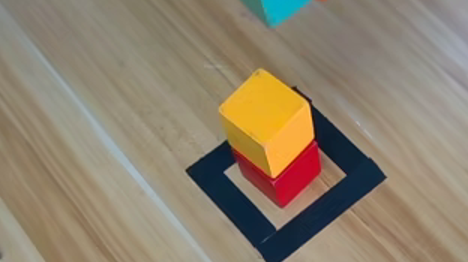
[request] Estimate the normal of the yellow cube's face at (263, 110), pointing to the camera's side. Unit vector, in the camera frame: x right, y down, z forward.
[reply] (-0.22, -0.52, -0.83)
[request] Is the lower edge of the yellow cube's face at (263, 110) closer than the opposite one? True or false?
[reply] true
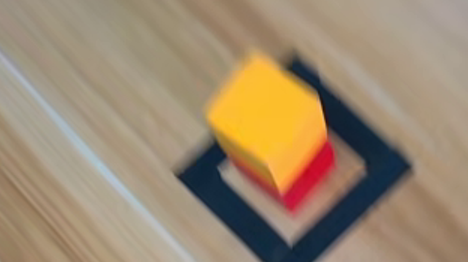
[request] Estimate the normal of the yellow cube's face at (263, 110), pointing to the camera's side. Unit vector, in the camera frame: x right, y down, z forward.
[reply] (-0.24, -0.38, -0.89)
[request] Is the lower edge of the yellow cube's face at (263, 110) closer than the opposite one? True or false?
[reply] true
